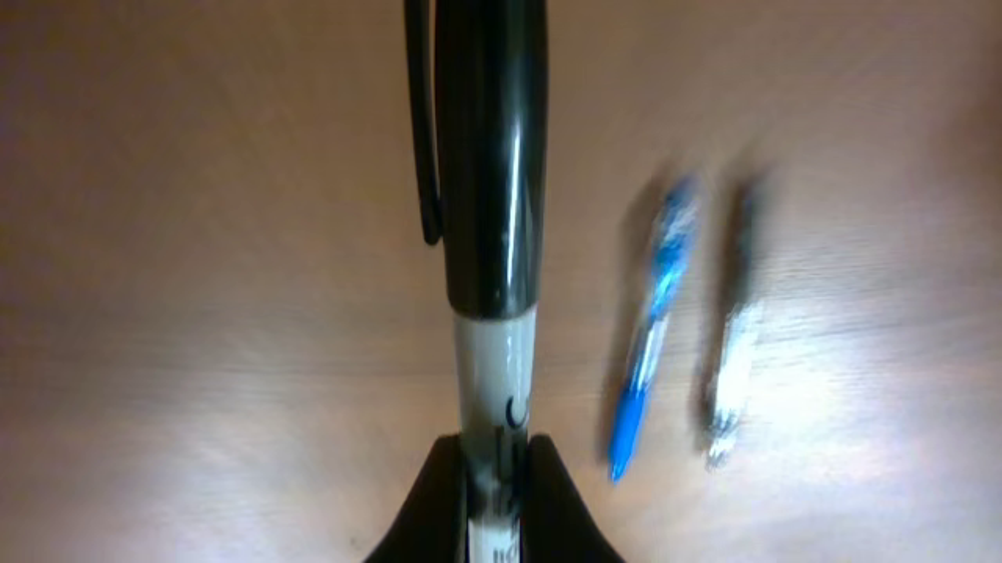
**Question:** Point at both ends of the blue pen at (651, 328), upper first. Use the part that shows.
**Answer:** (687, 176) and (613, 482)

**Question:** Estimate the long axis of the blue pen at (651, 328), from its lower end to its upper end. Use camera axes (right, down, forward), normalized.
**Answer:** [0.15, -0.95, -0.27]

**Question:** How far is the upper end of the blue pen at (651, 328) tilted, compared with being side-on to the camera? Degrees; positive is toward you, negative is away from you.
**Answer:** 19

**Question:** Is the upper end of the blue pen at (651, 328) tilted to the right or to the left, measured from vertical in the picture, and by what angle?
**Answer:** Right by 14 degrees.

